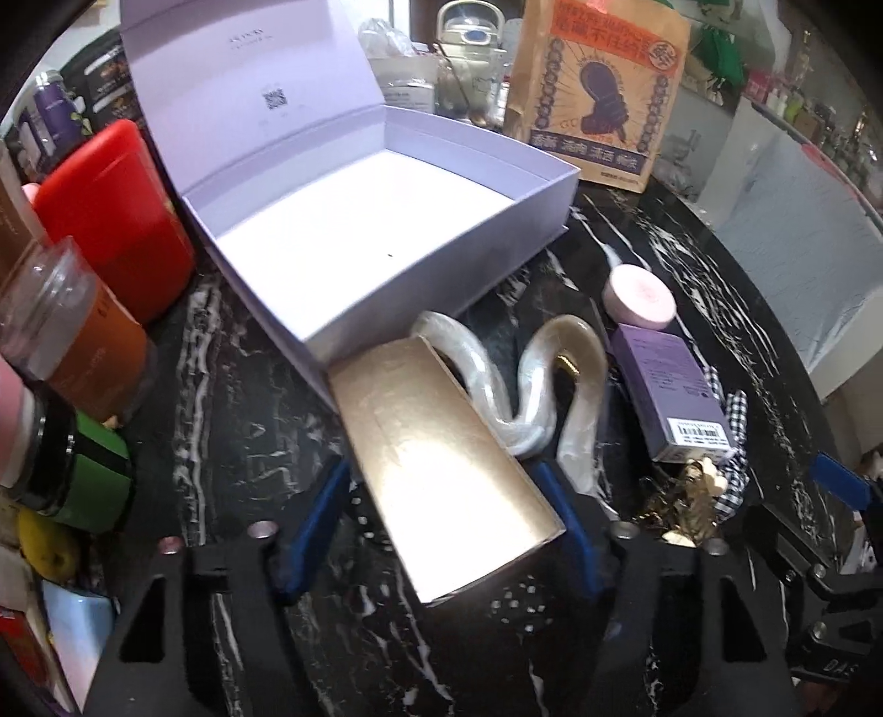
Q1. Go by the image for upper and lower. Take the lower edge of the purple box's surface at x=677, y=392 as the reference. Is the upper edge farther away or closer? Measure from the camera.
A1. farther away

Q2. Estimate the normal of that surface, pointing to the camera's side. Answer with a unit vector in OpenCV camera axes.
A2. x=0.05, y=-0.77, z=-0.63

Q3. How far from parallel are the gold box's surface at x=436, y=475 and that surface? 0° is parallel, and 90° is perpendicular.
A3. 8°

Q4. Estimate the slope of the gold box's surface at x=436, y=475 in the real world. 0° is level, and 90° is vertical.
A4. 16°

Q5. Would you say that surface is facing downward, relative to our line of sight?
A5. no

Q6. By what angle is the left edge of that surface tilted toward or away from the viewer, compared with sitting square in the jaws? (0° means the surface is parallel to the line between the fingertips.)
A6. away from the viewer by 5°

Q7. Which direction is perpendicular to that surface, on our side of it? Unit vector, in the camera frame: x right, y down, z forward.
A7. x=-0.07, y=-0.72, z=-0.69

